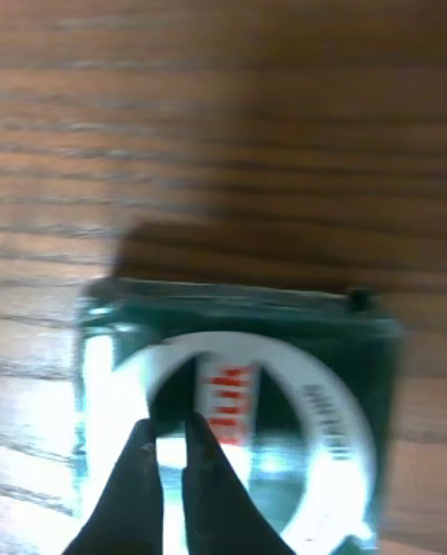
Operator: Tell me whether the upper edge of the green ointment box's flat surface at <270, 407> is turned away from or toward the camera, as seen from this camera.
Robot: toward
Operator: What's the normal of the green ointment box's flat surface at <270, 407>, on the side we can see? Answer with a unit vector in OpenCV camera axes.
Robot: x=0.01, y=0.14, z=-0.99
